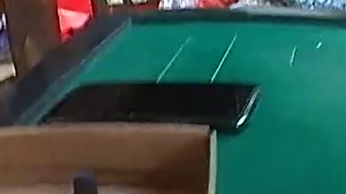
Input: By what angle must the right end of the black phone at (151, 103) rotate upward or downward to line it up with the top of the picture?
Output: Turn it 1 degree up
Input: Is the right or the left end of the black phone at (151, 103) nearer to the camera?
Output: Right
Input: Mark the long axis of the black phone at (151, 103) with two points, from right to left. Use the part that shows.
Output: (259, 110) and (43, 104)
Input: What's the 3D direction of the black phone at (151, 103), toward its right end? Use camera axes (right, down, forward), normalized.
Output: [0.93, -0.01, -0.38]
